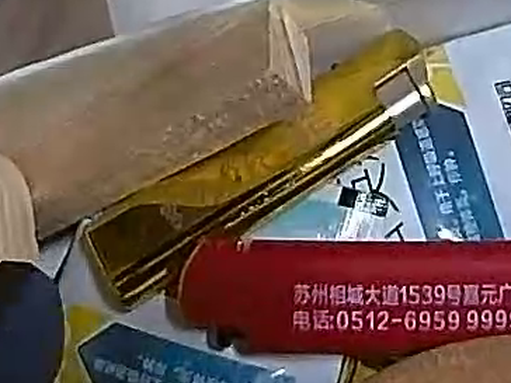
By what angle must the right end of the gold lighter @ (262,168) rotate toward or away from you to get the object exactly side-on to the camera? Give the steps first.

Ends: right (431,64); left (93,271)
Axis, left to right (right, down, forward): [0.85, -0.52, -0.01]
Result: 0°.

